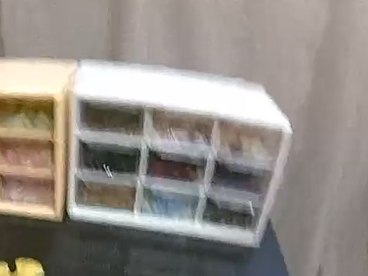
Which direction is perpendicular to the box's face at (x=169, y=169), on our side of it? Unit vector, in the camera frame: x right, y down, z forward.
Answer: x=0.10, y=0.37, z=-0.92
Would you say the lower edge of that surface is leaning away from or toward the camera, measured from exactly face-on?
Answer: away from the camera
